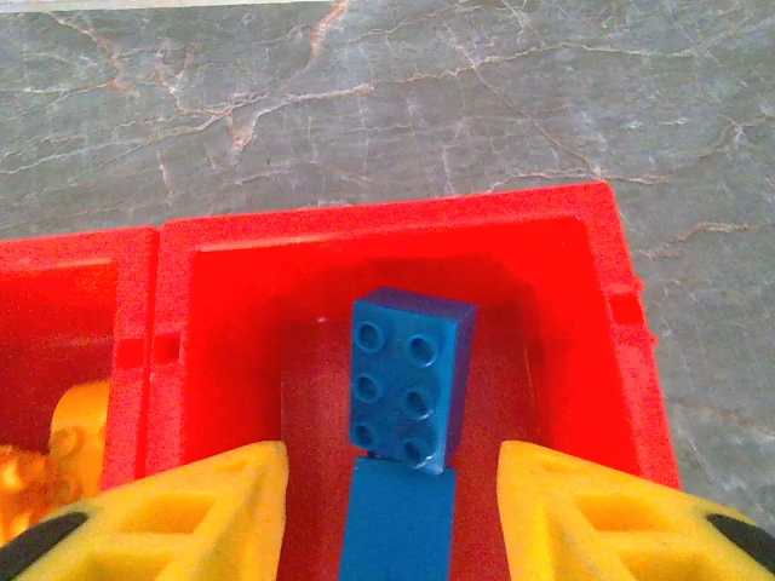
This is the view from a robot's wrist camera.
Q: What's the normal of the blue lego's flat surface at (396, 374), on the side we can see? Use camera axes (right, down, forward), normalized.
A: (-0.20, 0.26, -0.94)
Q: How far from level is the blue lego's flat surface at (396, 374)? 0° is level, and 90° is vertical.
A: 34 degrees.
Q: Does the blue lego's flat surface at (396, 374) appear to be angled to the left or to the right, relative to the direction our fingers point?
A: Left.
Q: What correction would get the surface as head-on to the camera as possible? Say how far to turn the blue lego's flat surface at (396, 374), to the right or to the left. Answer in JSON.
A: {"turn": "right", "degrees": 12}
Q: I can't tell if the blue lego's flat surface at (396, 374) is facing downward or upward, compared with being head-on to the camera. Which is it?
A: Down.
